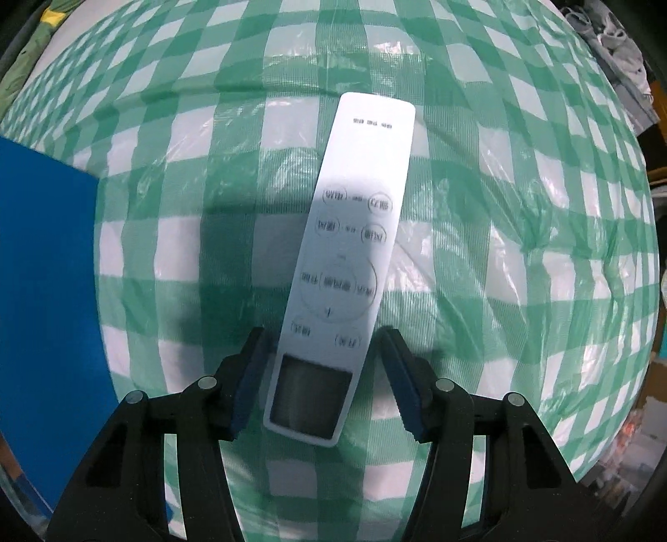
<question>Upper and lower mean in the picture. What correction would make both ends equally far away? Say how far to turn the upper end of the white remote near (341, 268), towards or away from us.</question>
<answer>turn it away from us by 1 deg</answer>
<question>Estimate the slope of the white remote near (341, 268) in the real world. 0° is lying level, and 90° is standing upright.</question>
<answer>0 deg</answer>
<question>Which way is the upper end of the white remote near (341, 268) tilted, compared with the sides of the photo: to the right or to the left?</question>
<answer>right</answer>
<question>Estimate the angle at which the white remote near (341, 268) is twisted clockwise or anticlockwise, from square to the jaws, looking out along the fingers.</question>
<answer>clockwise by 14 deg</answer>
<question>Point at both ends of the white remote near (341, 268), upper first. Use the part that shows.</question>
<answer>(379, 95) and (297, 440)</answer>
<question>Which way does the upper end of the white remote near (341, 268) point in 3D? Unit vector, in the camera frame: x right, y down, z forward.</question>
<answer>[0.23, -0.97, -0.03]</answer>
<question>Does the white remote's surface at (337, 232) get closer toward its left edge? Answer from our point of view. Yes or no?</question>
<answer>no</answer>
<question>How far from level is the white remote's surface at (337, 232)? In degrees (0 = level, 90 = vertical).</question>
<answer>6 deg</answer>
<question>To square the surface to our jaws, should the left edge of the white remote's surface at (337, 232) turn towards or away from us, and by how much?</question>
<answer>turn it towards us by 12 deg</answer>
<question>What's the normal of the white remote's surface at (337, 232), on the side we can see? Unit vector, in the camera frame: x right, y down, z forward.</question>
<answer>[-0.17, -0.01, -0.99]</answer>
